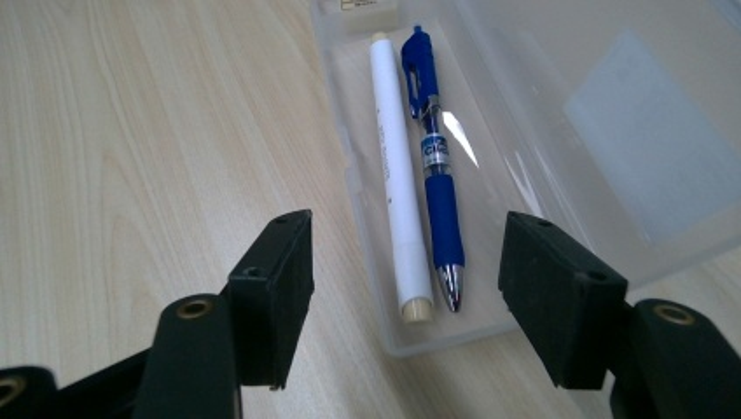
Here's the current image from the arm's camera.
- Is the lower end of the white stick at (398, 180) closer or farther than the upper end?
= Closer
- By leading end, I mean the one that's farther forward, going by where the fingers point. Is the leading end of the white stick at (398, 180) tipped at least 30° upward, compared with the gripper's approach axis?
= Yes
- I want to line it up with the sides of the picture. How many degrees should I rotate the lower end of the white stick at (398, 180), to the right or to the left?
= Turn it 8° left
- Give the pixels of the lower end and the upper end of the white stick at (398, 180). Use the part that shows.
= (418, 321) and (378, 33)
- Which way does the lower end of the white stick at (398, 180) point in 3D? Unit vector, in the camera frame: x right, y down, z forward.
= (0.08, 0.89, -0.46)
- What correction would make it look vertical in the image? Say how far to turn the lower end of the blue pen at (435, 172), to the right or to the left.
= Turn it 9° left
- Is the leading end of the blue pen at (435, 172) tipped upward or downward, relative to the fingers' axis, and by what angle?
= 45° up
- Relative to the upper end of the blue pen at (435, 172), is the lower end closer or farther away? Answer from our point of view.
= Closer
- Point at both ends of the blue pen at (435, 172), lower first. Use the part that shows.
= (458, 311) and (412, 27)
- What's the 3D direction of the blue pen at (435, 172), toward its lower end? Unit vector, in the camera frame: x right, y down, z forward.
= (0.06, 0.89, -0.46)
